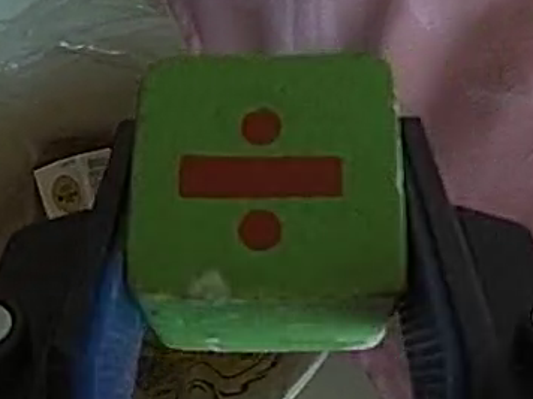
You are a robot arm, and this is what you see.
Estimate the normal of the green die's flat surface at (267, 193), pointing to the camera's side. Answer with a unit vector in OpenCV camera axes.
x=-0.01, y=-0.28, z=-0.96
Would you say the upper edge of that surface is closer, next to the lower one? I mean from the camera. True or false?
False
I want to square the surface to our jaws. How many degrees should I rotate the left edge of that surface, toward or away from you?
Turn it 1 degree toward me
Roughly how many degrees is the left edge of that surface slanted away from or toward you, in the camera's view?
0 degrees
